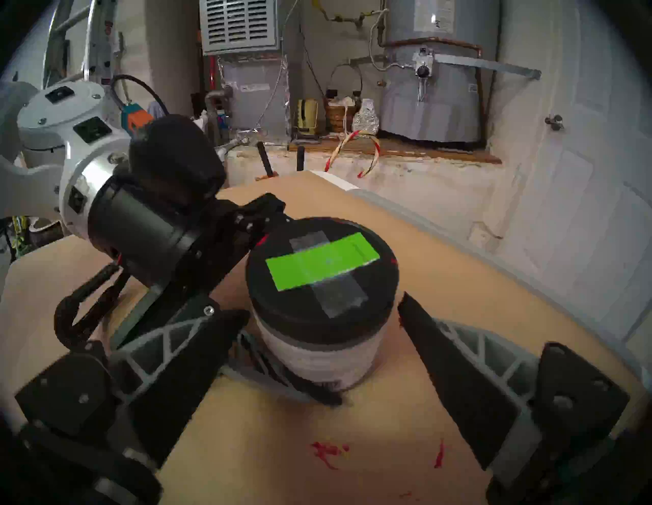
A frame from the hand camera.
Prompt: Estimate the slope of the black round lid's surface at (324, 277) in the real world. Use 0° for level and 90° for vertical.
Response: 8°.

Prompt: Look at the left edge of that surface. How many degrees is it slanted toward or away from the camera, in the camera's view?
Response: Away by 1°.

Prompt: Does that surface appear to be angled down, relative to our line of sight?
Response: Nope.

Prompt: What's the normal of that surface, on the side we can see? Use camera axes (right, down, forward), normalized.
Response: [-0.01, -0.69, -0.72]

